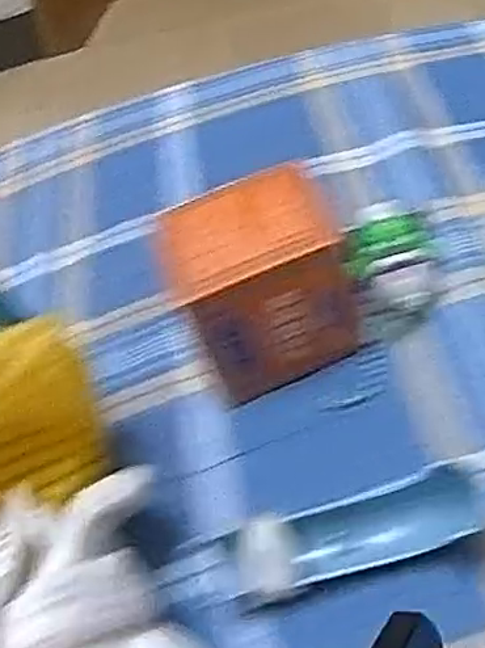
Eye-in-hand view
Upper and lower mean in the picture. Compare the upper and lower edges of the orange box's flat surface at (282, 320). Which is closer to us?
The upper edge.

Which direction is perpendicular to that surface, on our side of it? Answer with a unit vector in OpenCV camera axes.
x=0.22, y=0.61, z=-0.76

